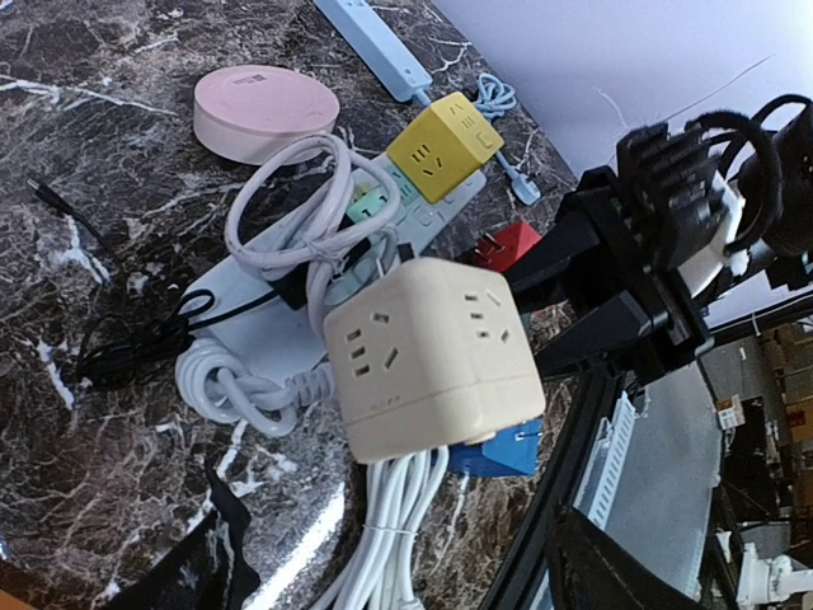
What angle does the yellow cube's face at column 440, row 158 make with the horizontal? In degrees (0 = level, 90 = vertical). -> 85°
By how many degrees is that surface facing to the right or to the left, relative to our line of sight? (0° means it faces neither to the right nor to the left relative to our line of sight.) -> 22° left
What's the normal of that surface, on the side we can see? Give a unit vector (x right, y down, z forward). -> (-0.42, 0.58, -0.70)
